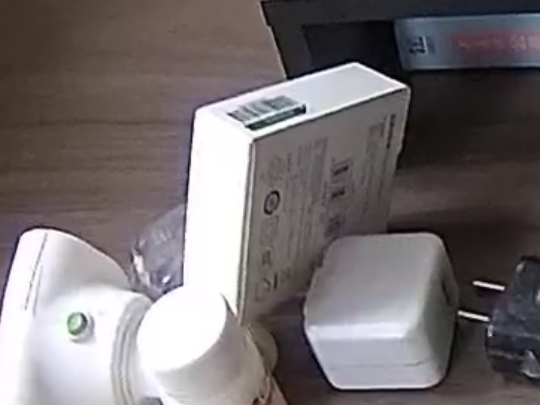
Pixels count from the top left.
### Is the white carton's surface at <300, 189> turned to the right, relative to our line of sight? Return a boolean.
True

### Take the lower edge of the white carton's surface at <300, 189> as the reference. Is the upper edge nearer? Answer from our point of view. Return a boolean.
True

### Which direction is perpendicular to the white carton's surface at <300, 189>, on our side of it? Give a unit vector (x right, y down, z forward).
(0.72, 0.35, -0.59)

